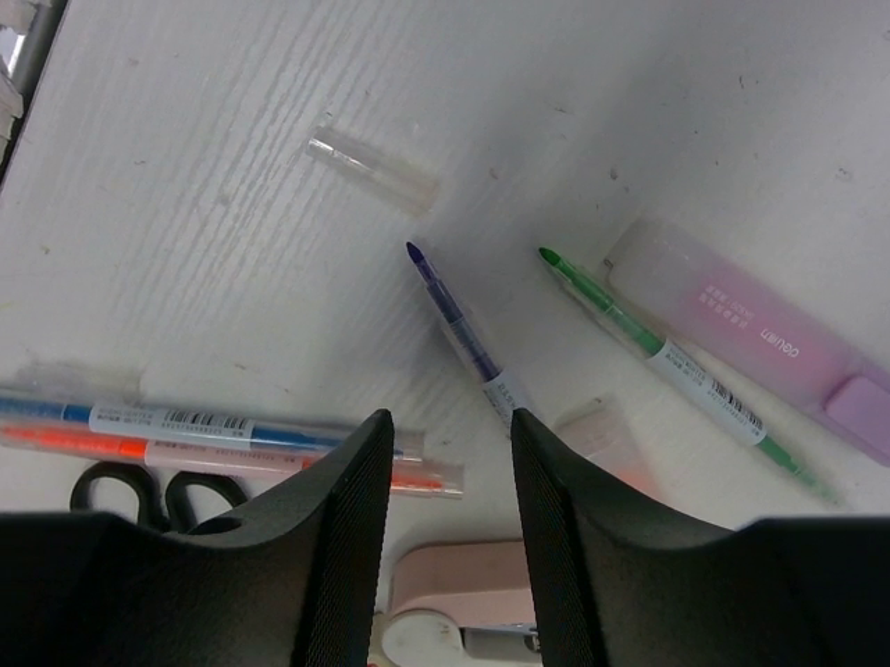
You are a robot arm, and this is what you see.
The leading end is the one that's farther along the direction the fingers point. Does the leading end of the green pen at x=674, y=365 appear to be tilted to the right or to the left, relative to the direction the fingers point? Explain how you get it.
Ends: left x=538, y=249; right x=838, y=506
Axis, right to left (right, down, forward): [-0.78, -0.58, -0.23]
Fingers: [0.01, -0.76, 0.65]
Result: left

